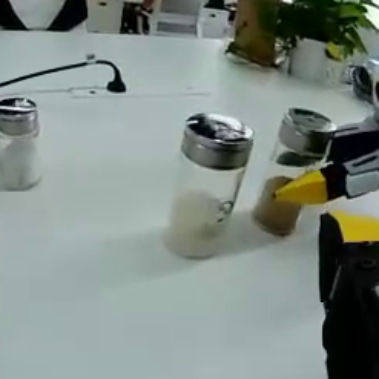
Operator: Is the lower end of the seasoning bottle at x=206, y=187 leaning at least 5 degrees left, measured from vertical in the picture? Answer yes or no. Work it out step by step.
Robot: Ends: lower x=188, y=257; upper x=222, y=115
Result: Yes.
